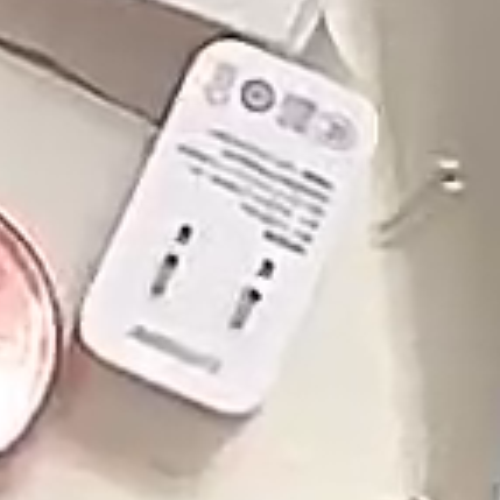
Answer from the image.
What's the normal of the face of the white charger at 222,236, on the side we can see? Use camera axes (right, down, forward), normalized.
[0.21, -0.24, -0.95]

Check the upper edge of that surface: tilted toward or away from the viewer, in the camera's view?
away from the viewer

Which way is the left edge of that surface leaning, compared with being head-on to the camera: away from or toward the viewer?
toward the viewer

